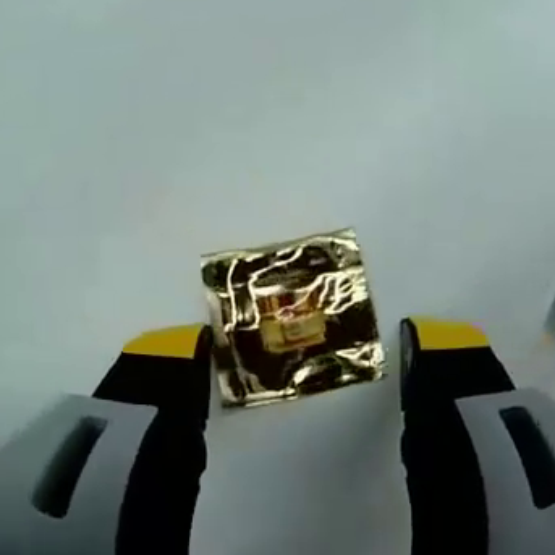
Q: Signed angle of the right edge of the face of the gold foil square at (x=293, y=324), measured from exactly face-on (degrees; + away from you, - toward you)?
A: -1
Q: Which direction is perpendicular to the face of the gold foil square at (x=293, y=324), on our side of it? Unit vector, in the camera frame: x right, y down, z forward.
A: x=-0.06, y=-0.13, z=-0.99
